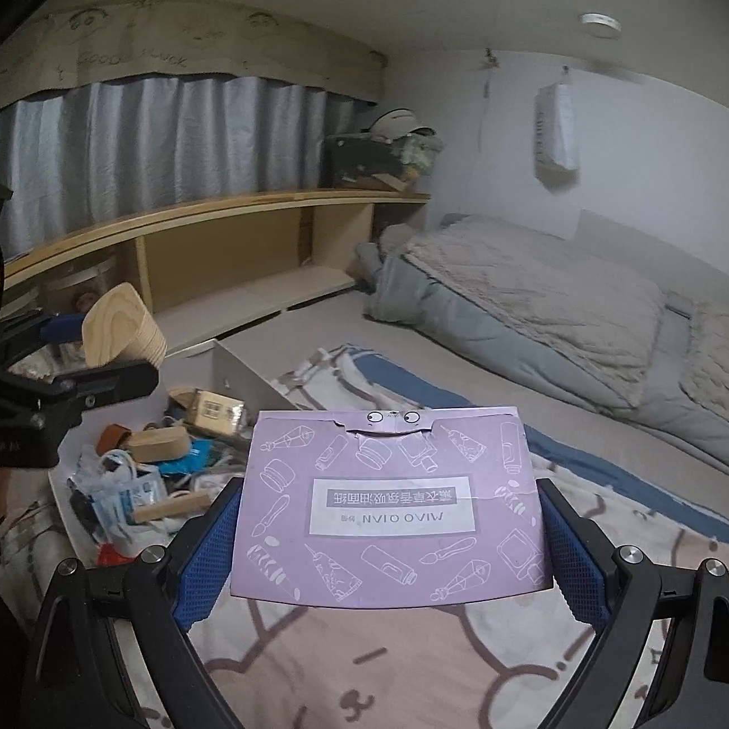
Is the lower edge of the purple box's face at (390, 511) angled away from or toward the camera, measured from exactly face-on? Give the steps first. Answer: Normal (right, down, forward): [-0.08, -0.65, -0.76]
Result: Toward the camera.
